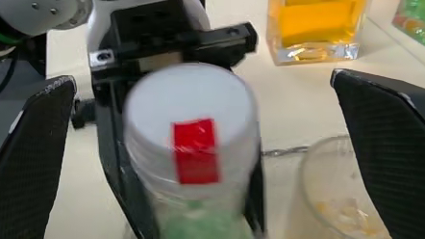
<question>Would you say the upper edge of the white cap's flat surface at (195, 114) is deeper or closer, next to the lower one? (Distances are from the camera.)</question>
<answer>Deeper.</answer>
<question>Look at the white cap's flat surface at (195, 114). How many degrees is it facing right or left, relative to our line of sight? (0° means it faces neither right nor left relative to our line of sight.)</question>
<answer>0°.</answer>
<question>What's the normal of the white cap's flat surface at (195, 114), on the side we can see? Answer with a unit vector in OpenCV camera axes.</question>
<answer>(0.03, -0.66, -0.75)</answer>
